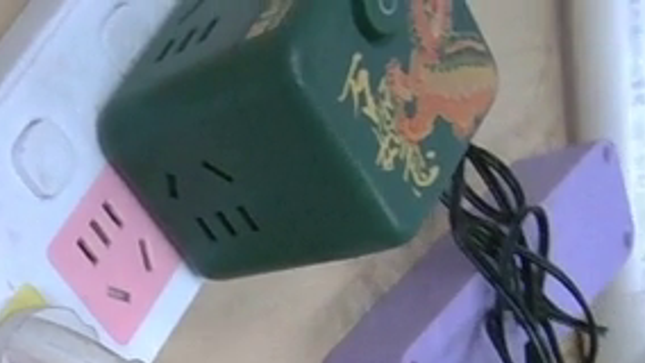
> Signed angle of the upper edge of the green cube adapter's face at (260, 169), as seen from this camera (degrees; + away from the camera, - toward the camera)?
-41
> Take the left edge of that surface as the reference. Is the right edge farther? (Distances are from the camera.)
No
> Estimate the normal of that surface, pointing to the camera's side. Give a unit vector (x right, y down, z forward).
[-0.35, 0.62, -0.71]
